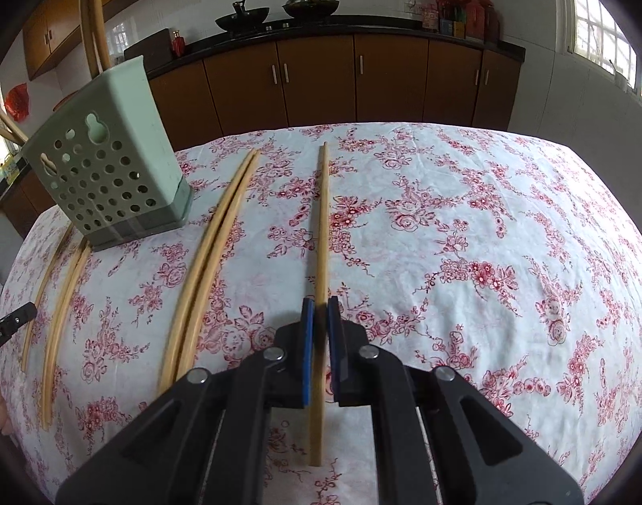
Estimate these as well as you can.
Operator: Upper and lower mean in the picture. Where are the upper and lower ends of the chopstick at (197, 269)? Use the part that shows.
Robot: (252, 148) and (162, 395)
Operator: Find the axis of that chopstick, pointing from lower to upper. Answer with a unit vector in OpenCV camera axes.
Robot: (0.06, -0.80, 0.60)
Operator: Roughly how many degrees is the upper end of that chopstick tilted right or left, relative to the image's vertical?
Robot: right by 20 degrees
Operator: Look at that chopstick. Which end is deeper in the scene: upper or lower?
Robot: upper
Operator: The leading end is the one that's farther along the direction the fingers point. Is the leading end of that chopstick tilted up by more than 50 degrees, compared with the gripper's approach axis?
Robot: no
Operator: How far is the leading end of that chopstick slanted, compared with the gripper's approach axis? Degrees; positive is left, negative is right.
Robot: -4
